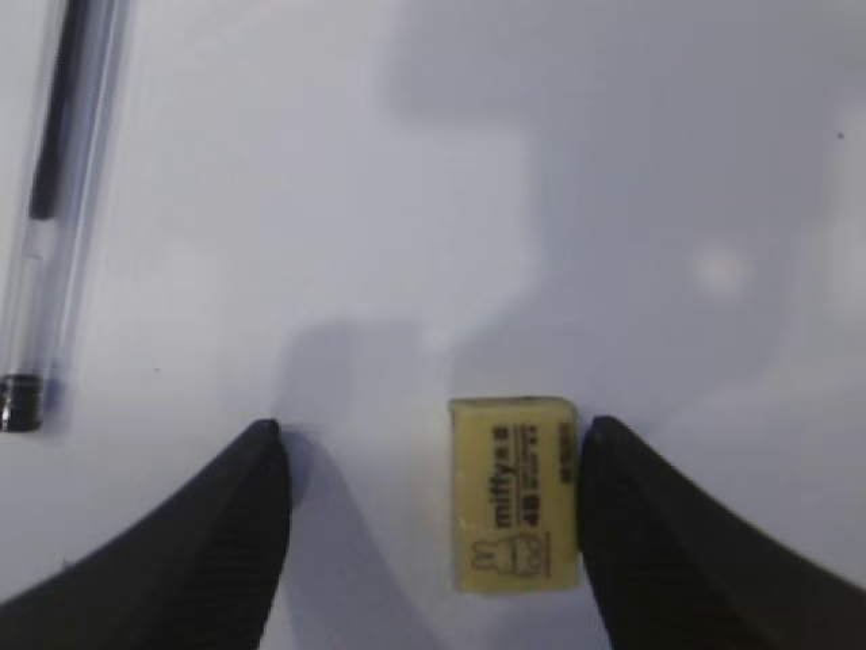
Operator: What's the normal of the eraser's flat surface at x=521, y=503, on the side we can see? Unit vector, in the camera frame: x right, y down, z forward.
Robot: [0.00, 0.06, -1.00]
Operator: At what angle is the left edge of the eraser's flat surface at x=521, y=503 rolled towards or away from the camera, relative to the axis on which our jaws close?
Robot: 1 deg away
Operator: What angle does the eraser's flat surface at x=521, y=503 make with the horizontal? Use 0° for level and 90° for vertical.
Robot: 3 deg
